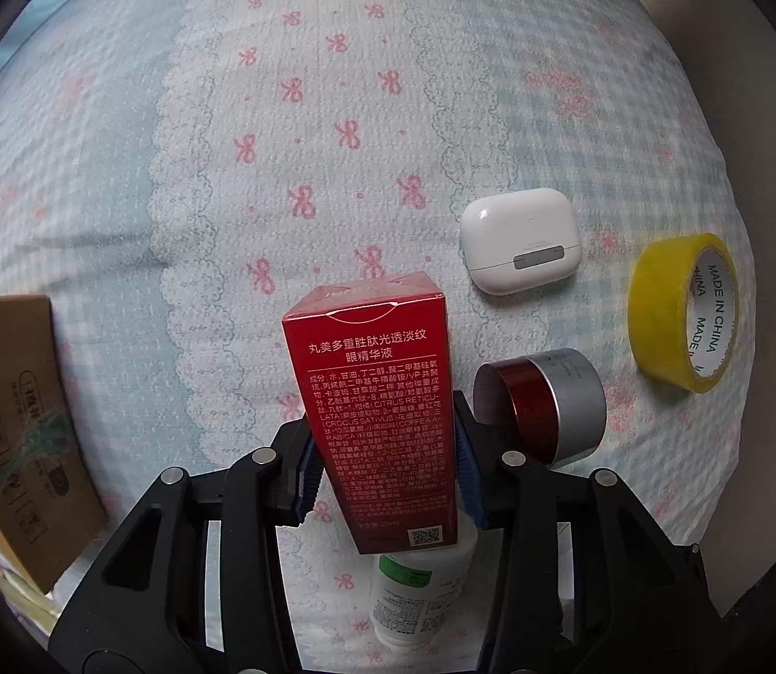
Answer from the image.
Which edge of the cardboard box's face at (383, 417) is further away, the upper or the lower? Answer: lower
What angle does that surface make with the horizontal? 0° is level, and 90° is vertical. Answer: 12 degrees
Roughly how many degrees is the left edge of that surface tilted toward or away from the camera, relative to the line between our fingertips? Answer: 0 degrees
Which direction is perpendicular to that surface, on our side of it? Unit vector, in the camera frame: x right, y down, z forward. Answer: (0.00, 0.31, -0.95)
